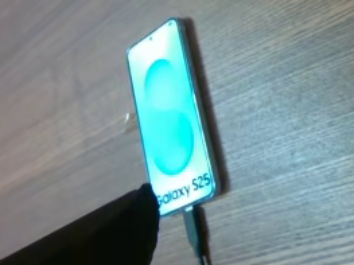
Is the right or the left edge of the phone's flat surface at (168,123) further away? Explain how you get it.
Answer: Normal (right, down, forward): (-0.79, 0.00, -0.62)
Result: left
